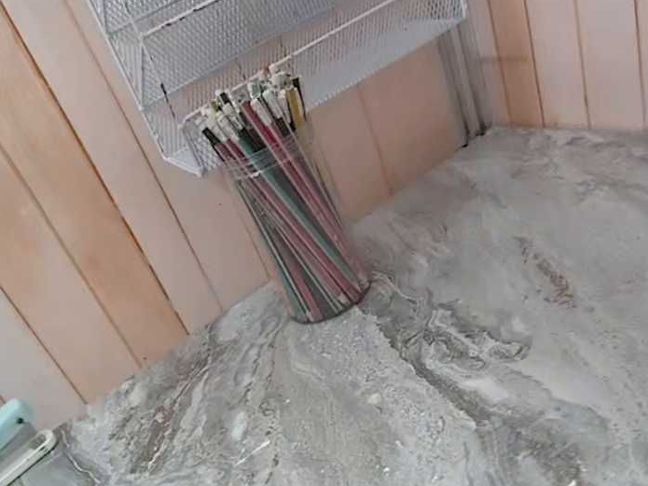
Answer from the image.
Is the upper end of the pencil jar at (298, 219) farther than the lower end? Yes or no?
no
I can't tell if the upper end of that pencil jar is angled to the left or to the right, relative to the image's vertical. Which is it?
to the left
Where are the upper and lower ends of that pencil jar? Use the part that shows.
(259, 116) and (335, 315)
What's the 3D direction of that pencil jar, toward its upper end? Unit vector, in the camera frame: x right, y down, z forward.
(-0.34, -0.86, -0.37)
